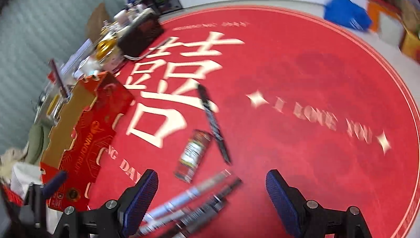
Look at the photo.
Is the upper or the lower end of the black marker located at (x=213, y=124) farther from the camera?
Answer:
Upper.
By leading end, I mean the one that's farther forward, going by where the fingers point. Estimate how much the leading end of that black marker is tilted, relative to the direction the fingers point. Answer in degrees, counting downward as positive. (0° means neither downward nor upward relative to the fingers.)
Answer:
-39
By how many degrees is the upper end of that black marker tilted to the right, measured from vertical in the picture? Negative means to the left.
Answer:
-20
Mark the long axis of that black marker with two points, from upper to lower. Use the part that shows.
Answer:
(x=198, y=83) and (x=228, y=164)
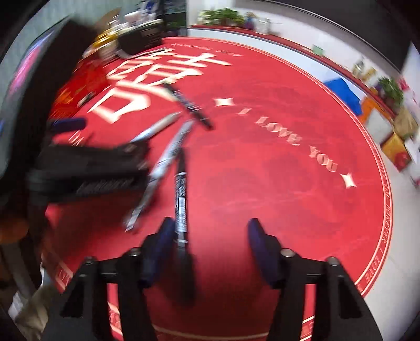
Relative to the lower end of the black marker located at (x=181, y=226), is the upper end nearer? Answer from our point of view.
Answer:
No.
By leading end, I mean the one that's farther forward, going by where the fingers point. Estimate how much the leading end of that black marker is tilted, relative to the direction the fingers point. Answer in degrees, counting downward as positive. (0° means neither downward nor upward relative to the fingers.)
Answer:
-49
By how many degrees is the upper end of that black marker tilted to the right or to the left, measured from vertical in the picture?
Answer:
2° left.
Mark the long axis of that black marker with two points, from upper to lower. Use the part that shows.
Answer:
(x=181, y=148) and (x=187, y=303)
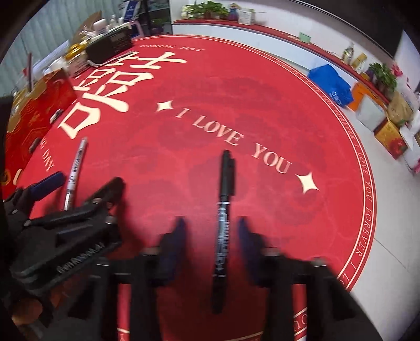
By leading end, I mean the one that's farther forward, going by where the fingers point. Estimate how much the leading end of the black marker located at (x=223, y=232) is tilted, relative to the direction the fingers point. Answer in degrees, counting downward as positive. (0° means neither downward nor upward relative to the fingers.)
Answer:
-51
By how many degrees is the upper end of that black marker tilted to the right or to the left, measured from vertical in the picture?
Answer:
5° right.
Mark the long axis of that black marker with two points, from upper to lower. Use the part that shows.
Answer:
(x=228, y=150) and (x=215, y=313)
